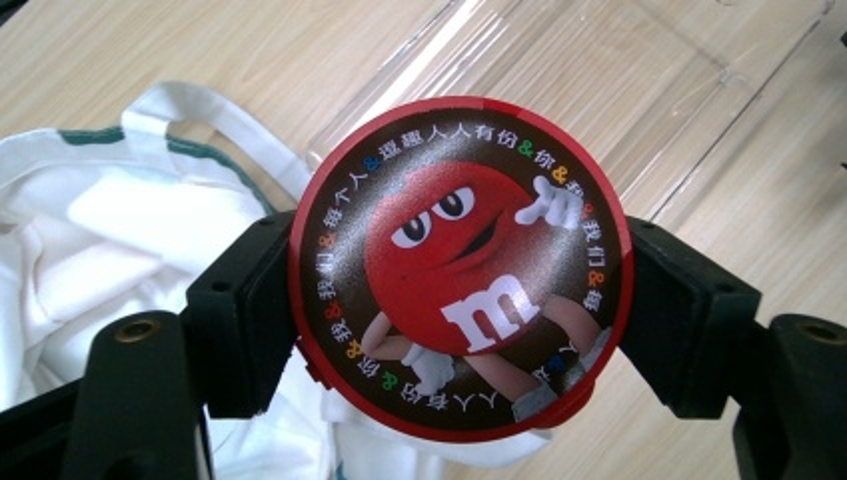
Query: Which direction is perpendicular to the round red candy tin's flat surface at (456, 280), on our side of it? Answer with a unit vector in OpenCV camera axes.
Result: (-0.01, 0.00, -1.00)
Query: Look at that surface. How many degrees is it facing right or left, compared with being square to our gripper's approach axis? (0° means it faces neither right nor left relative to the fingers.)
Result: 1 degree left.
